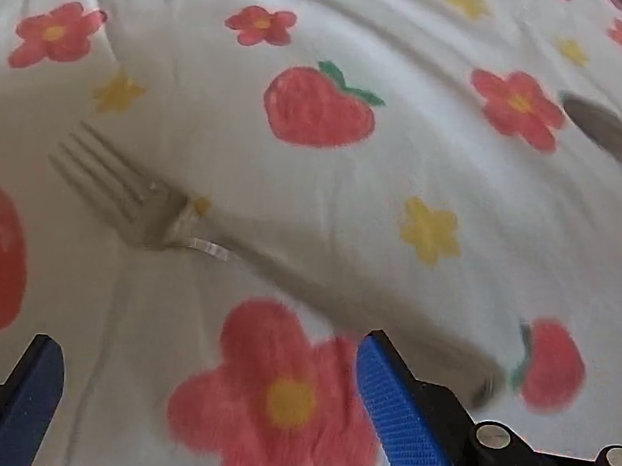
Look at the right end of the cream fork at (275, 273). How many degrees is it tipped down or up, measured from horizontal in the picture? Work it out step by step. Ends: right (500, 386); left (49, 155)
Result: down by 27 deg
